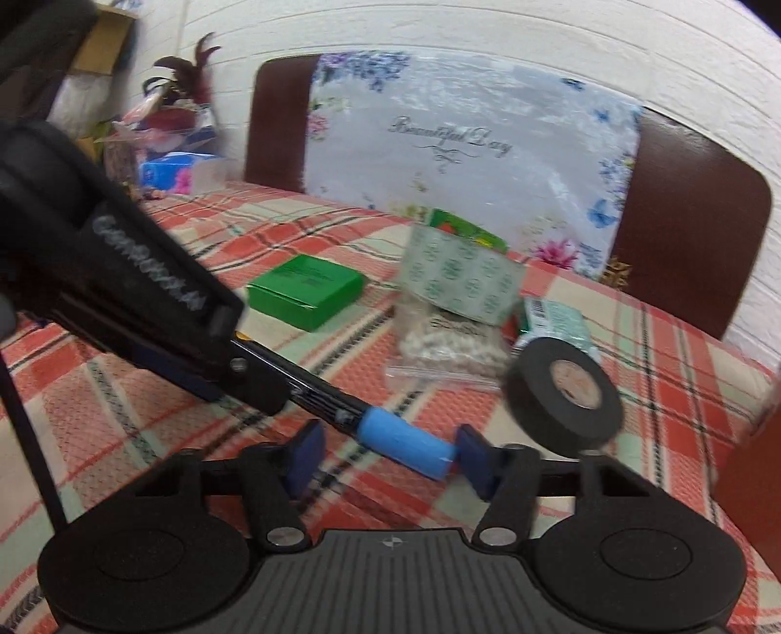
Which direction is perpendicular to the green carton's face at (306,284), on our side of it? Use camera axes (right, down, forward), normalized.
[0.13, -0.85, -0.52]
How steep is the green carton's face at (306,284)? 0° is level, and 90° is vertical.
0°
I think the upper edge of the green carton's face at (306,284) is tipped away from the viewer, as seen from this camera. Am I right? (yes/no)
yes
